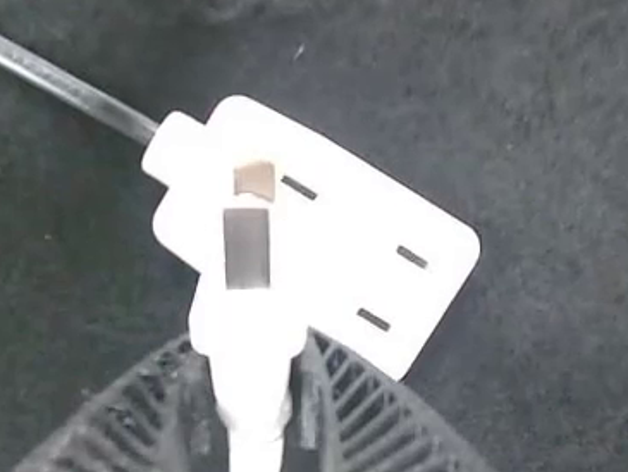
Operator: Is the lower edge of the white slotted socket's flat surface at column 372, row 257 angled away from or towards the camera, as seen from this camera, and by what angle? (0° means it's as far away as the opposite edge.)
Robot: 0°
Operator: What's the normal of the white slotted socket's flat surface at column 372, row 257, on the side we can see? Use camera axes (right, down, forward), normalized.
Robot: x=0.01, y=-0.02, z=-1.00
